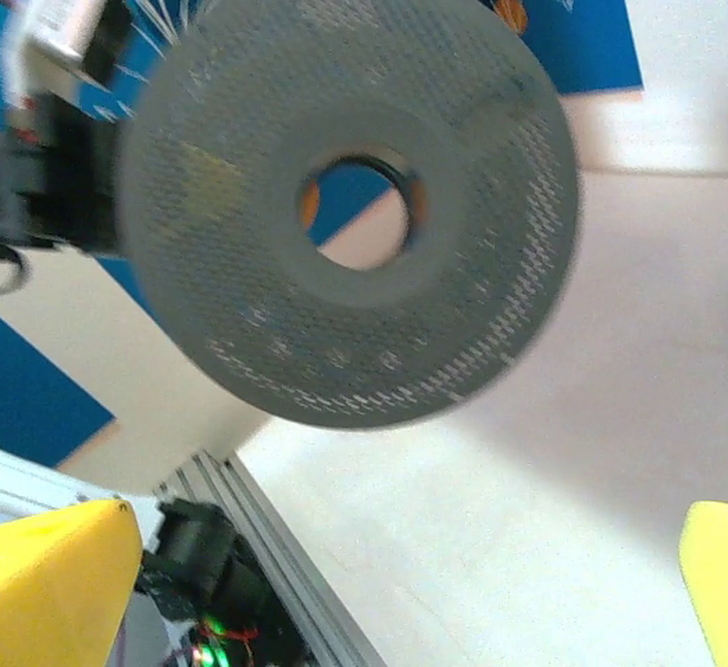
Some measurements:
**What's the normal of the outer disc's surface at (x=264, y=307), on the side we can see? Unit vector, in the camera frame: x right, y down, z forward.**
x=0.05, y=0.14, z=-0.99

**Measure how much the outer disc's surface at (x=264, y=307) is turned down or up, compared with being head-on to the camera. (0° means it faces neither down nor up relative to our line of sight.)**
Down by 6 degrees

